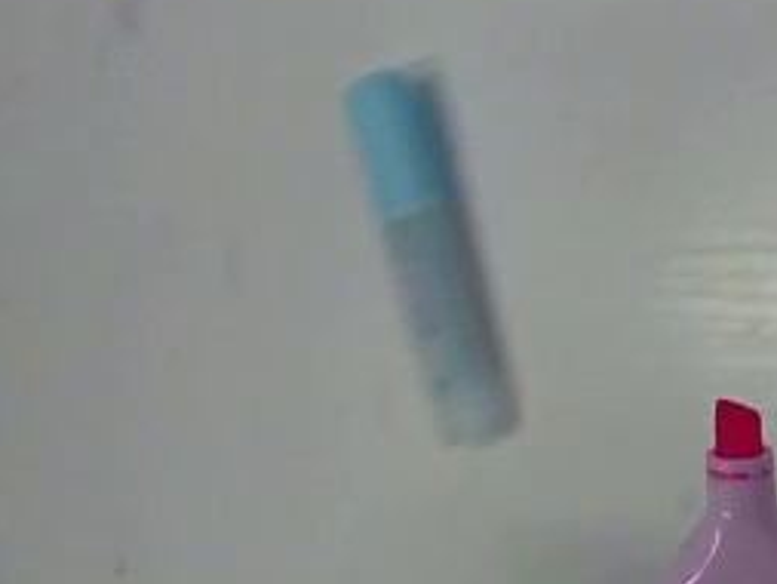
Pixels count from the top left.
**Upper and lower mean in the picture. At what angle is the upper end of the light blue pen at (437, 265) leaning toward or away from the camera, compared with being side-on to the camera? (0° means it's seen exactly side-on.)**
Away from the camera by 12 degrees

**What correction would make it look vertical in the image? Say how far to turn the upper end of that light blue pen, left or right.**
Turn it right by 16 degrees

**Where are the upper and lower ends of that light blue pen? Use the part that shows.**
(383, 70) and (486, 444)

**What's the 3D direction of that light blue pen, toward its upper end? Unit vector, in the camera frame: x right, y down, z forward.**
x=-0.23, y=-0.95, z=0.20

